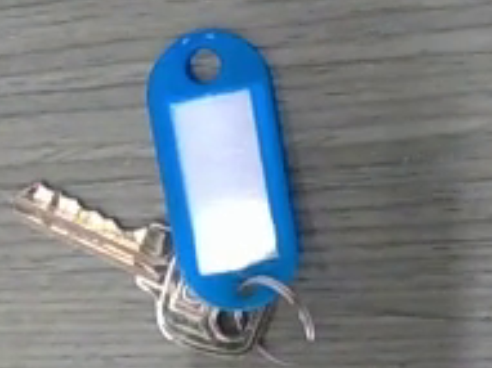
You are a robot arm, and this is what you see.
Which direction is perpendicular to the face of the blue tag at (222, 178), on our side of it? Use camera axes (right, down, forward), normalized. (-0.20, 0.00, -0.98)
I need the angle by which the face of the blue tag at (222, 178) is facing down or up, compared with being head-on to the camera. 0°.
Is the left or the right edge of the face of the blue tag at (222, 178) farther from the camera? Left.
